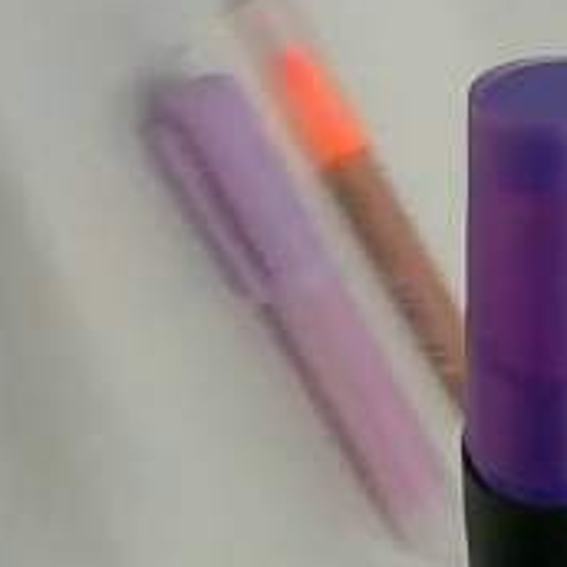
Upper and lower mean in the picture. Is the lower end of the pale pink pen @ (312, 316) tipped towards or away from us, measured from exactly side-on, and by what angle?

21° away

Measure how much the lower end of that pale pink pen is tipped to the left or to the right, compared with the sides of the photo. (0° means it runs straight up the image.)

32° right

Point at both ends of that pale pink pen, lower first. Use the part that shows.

(447, 534) and (168, 82)

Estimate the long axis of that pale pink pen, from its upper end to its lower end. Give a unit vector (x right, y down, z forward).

x=0.49, y=0.81, z=0.31

